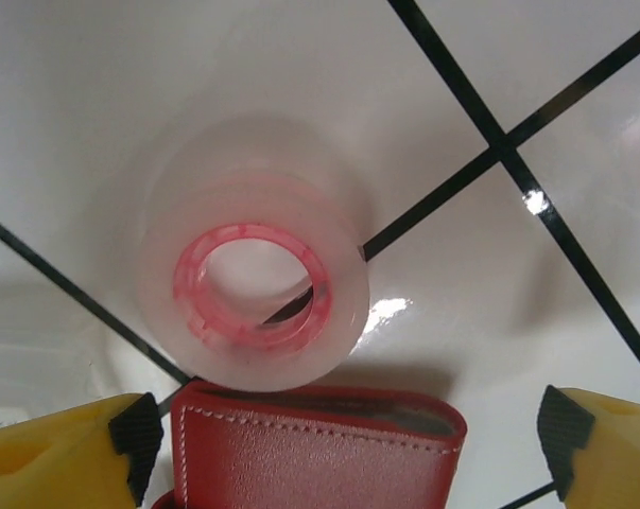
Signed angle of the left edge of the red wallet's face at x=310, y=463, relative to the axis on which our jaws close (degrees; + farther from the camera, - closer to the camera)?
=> 2
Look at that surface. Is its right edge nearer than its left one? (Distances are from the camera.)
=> yes
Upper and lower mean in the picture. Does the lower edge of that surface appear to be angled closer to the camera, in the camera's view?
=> no
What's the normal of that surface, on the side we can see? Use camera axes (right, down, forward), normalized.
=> [-0.09, 0.33, -0.94]
